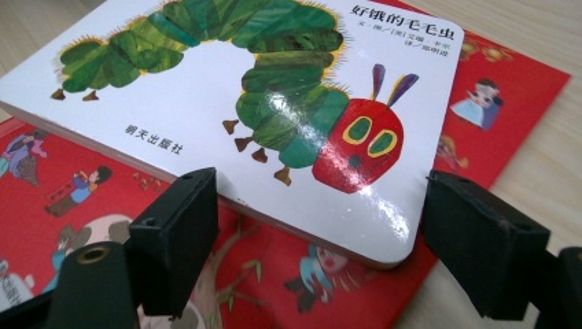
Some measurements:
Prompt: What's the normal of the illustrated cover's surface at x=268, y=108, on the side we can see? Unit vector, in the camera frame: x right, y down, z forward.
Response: (-0.01, -0.48, -0.88)

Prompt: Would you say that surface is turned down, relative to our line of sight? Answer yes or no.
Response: No

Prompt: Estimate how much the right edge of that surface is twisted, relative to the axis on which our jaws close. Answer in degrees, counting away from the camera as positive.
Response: -1

